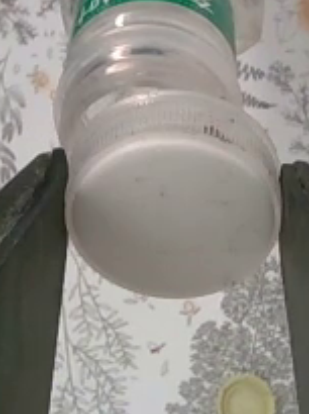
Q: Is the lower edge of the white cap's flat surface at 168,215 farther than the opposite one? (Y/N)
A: Y
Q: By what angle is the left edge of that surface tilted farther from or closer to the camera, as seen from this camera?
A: Farther by 2°.
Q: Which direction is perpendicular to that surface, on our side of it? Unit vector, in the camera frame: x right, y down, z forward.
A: (-0.05, 0.60, -0.80)
